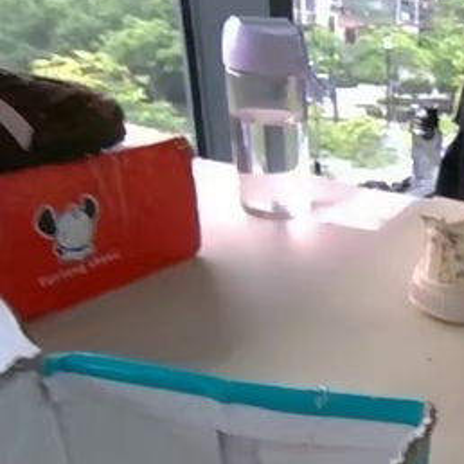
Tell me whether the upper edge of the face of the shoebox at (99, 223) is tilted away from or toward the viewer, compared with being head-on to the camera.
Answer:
toward
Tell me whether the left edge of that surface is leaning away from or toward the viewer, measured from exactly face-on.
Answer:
toward
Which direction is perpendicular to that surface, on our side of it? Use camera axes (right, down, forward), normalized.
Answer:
(0.76, 0.19, -0.63)
